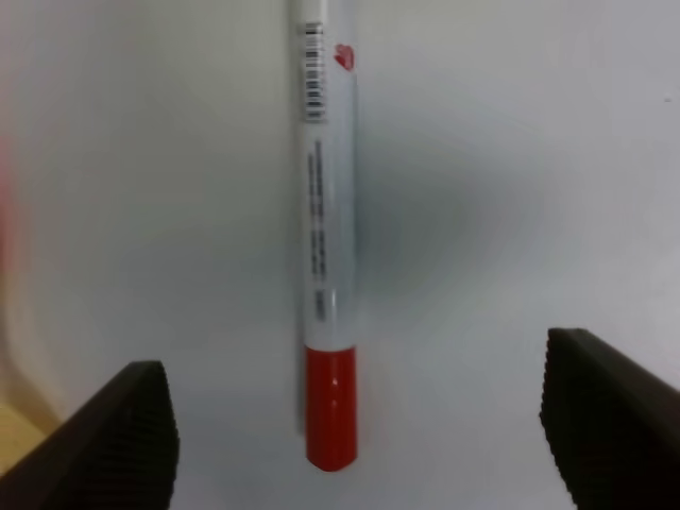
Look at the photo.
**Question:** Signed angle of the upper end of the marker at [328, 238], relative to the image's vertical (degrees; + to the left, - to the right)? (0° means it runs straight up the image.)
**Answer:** 1

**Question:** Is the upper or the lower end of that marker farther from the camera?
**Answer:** lower

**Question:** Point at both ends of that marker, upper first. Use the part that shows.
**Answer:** [324, 0] and [331, 471]

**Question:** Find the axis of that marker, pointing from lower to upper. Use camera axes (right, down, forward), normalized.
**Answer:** [-0.01, -0.97, -0.24]

